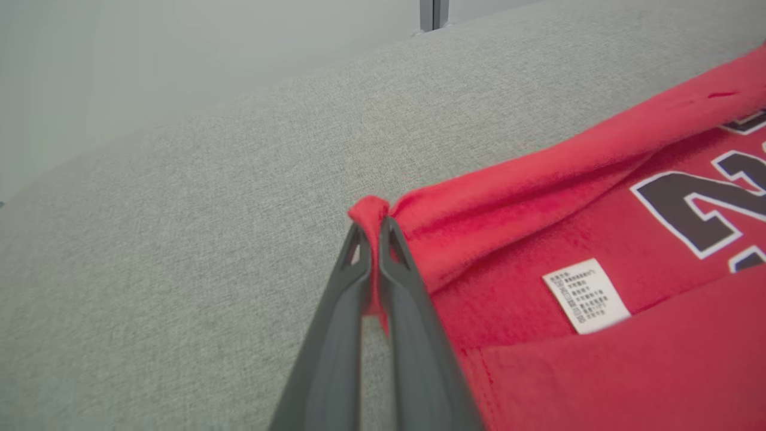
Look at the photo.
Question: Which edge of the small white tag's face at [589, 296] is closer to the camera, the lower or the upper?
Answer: Lower

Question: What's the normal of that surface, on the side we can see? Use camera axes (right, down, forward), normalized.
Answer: [-0.10, -0.56, -0.82]

